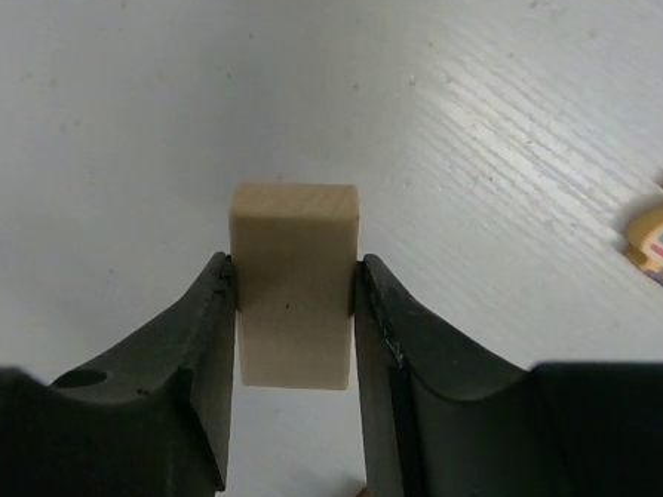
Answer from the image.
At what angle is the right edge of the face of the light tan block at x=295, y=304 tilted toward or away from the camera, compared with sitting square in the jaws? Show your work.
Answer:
Normal (right, down, forward): [-0.04, 0.53, -0.85]
Line between the fingertips: [1.00, -0.01, 0.05]
Result: toward the camera by 5 deg
